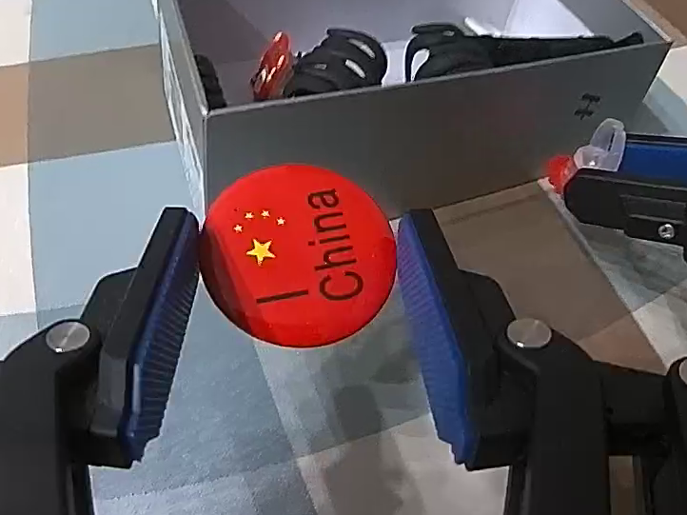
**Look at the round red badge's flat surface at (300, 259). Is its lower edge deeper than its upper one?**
No.

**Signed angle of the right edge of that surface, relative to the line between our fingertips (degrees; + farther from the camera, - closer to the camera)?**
4

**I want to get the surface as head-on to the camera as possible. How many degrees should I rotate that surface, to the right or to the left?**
Turn it 5° left.

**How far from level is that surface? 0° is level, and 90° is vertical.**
12°.

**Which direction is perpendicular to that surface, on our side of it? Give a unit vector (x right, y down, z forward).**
(0.15, -0.34, -0.93)

